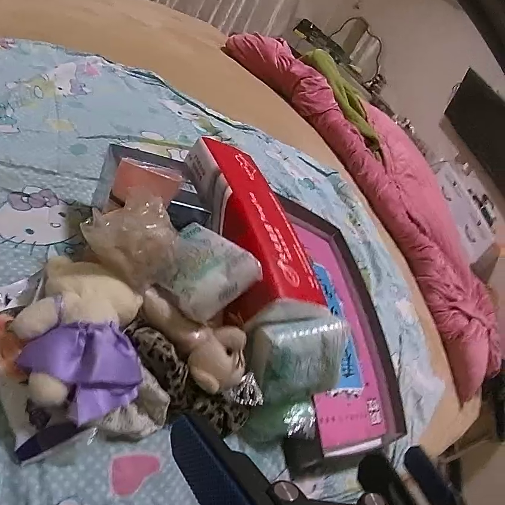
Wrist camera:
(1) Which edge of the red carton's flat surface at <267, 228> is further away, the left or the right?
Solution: the right edge
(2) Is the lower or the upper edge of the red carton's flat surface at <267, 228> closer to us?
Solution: the lower edge
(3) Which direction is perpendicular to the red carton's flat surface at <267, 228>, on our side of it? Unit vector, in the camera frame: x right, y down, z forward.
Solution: x=0.59, y=-0.63, z=-0.51
